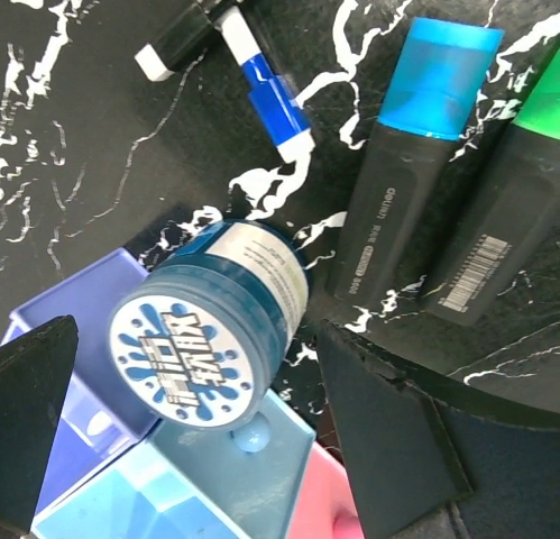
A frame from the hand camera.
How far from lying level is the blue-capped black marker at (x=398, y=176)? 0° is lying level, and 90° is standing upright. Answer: 2°.
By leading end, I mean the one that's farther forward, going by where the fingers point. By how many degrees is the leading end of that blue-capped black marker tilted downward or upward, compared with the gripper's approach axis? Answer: Upward by 75°.
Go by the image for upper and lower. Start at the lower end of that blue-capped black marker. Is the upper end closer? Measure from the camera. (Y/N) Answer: Y
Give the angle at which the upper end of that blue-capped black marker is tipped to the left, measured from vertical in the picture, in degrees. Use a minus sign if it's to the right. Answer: -21
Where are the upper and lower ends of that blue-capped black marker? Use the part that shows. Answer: (x=456, y=23) and (x=350, y=302)
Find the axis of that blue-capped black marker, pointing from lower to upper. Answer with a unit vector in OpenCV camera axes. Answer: x=0.21, y=-0.83, z=-0.52
